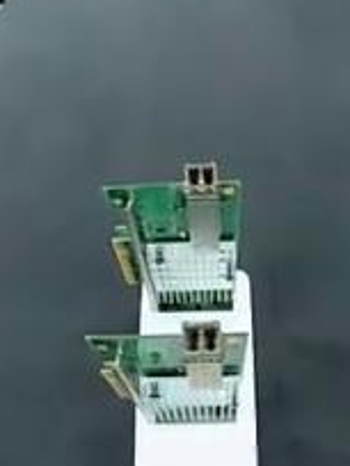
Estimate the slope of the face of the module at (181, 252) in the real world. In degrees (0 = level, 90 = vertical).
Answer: 88°.
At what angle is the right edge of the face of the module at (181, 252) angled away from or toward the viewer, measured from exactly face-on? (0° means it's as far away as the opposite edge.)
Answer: 6° toward.
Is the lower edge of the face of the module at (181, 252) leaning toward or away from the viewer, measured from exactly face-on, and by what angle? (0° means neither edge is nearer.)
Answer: 57° away.
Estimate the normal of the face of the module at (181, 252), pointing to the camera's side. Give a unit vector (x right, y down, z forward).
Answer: [-0.06, 0.81, -0.58]
